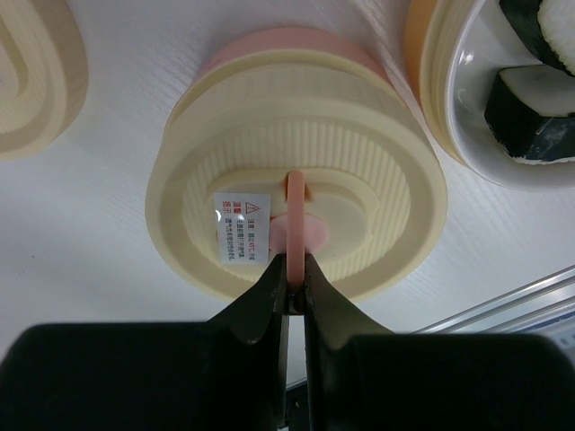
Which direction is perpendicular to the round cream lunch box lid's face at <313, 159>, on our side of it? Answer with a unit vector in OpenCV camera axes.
[-0.01, 0.70, -0.72]
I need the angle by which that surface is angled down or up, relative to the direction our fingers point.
6° up
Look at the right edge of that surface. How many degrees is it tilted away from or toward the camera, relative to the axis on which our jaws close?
1° away from the camera
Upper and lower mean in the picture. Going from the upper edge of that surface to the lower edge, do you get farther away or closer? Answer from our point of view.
farther away
